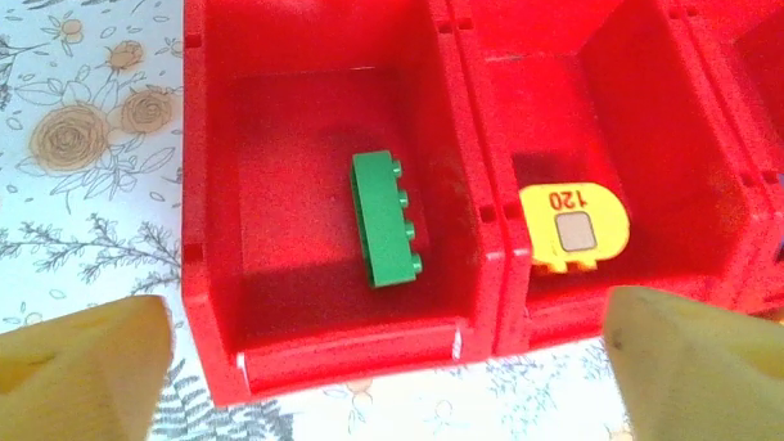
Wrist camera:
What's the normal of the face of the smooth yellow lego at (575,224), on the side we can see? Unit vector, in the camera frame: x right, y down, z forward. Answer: (0.16, -0.21, -0.97)
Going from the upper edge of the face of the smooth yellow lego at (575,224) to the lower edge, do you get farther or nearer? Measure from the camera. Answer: Nearer.
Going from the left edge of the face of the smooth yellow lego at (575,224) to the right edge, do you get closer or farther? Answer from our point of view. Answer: Farther.
